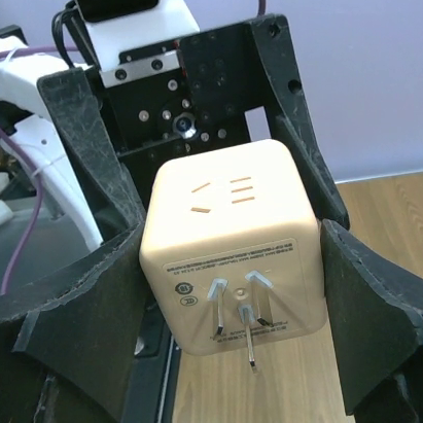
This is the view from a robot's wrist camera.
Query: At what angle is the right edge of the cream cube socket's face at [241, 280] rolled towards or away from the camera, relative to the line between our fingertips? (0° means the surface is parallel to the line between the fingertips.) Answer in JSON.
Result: {"direction": "away", "degrees": 5}
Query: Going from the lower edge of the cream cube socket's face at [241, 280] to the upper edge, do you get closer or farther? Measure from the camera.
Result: Closer.
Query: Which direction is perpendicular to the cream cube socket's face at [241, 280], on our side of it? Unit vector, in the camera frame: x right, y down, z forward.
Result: (0.00, 0.51, -0.86)
